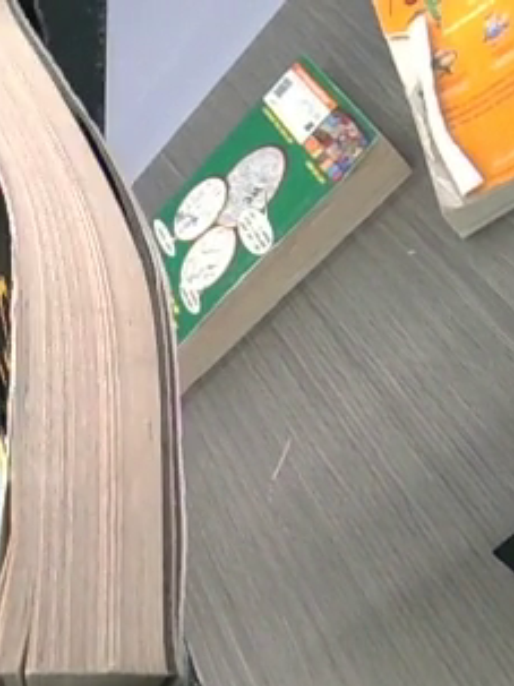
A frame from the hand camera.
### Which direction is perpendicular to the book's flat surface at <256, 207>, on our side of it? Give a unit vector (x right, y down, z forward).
[-0.63, -0.47, -0.62]

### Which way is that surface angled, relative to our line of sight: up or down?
Up

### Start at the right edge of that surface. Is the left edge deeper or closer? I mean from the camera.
Deeper

